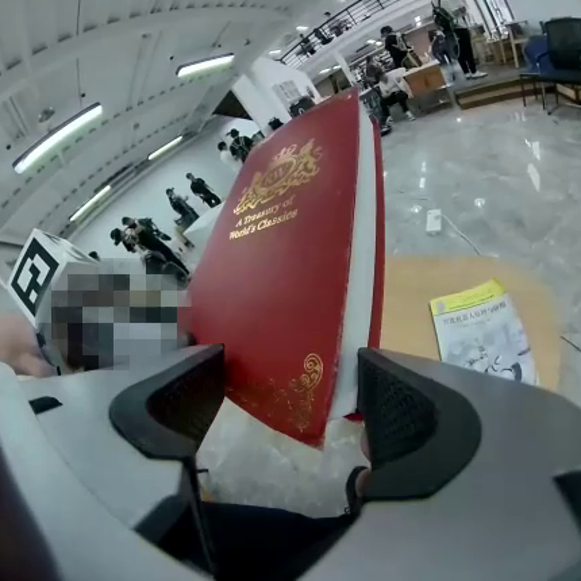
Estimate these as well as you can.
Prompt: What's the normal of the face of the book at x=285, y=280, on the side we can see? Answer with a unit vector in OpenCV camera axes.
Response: (-0.59, -0.29, -0.75)

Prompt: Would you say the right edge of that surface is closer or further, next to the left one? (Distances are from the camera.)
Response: closer

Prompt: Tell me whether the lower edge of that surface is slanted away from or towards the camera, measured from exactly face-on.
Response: towards

